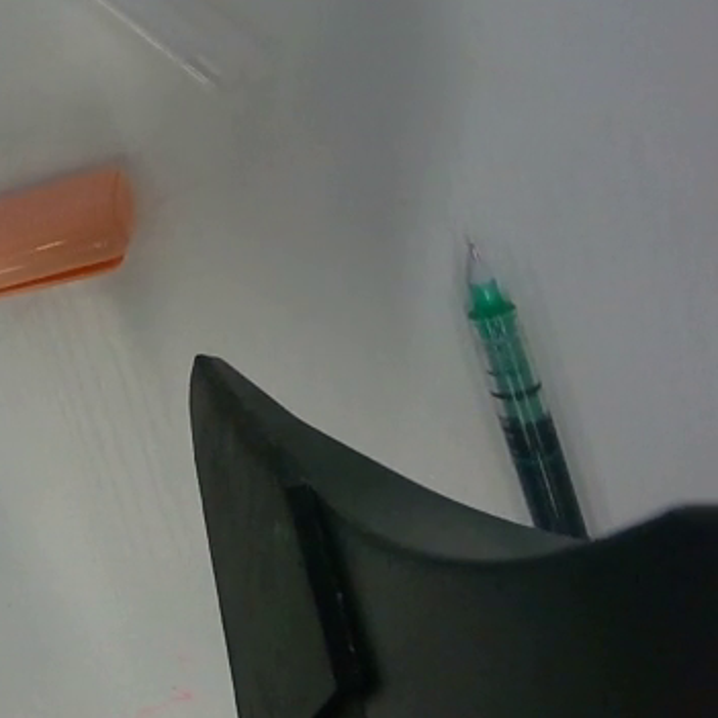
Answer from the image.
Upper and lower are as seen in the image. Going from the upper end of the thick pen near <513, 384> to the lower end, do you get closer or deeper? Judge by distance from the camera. Deeper.
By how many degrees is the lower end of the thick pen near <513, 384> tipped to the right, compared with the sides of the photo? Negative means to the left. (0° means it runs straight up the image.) 17
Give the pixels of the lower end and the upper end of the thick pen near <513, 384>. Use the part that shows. <561, 539> and <469, 242>
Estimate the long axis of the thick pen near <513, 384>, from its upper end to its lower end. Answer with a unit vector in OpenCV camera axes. (0.28, 0.92, 0.29)
